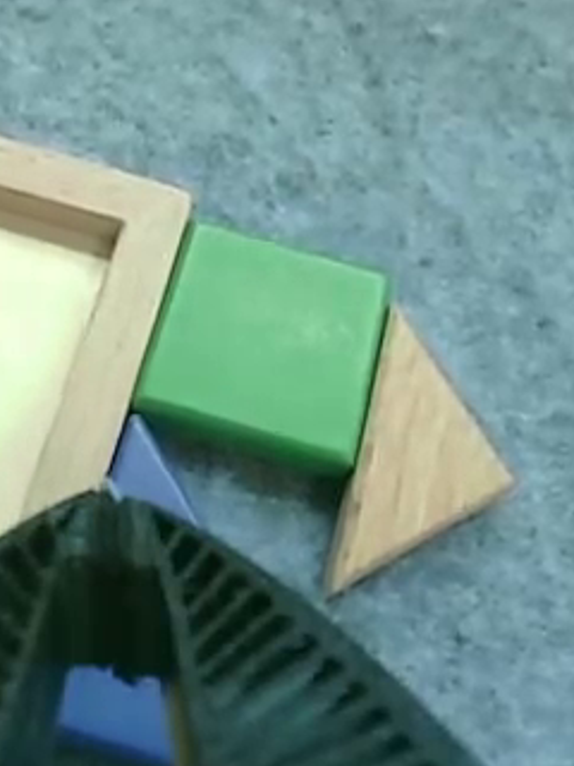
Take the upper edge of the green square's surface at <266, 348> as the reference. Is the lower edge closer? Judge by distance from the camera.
yep

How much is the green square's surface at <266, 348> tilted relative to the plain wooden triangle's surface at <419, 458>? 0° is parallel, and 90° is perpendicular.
5 deg

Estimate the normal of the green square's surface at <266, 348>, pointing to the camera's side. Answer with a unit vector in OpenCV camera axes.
x=0.14, y=-0.40, z=-0.90

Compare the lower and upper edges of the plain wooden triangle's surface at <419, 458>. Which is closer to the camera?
the lower edge

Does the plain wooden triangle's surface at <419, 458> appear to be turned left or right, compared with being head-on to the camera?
right

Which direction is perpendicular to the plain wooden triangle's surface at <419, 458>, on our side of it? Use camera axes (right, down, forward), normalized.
x=0.20, y=-0.33, z=-0.92

